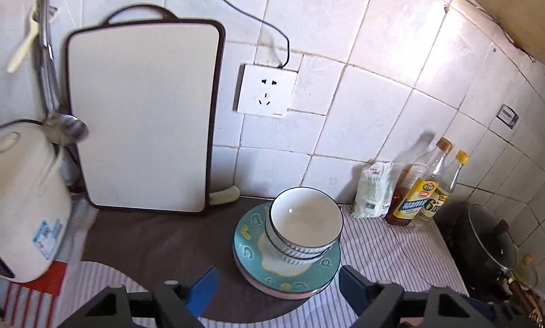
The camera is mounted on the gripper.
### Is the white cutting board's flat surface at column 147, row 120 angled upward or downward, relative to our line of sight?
Down.

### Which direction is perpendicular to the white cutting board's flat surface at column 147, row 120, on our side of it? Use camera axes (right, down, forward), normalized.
[0.12, 0.48, -0.87]

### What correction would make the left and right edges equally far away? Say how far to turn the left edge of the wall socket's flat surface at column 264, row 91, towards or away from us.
Turn it away from us by 6°.

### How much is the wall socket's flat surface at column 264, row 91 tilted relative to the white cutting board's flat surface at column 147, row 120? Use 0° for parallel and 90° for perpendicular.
9°.

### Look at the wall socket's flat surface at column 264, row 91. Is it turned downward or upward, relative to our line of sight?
Down.

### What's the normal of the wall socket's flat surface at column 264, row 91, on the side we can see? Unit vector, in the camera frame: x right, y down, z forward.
[0.12, 0.61, -0.78]

